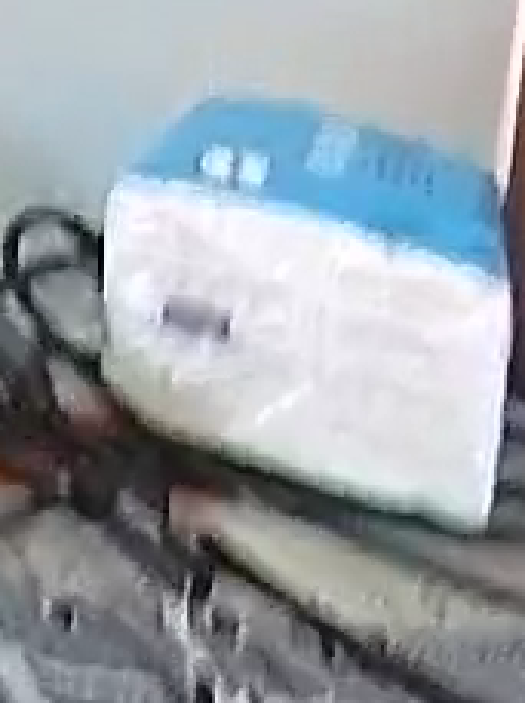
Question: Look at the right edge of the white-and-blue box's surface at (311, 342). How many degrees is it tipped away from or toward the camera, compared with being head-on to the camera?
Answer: toward by 5 degrees

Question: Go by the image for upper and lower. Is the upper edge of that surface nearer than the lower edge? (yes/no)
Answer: yes

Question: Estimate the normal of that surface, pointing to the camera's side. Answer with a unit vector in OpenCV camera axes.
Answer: x=-0.12, y=0.24, z=-0.96

